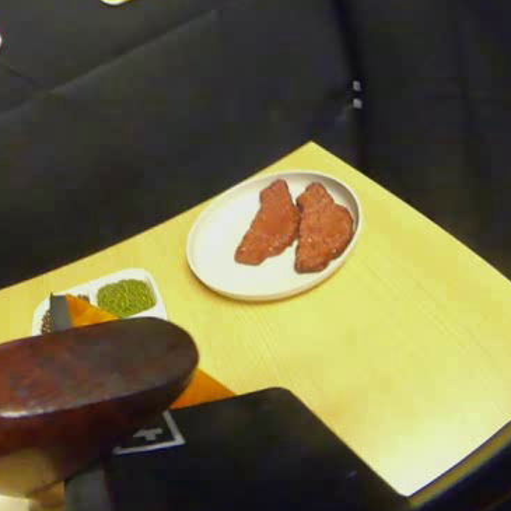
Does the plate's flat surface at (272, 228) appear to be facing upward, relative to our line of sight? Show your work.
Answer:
Normal (right, down, forward): [-0.30, -0.53, -0.80]
Result: yes
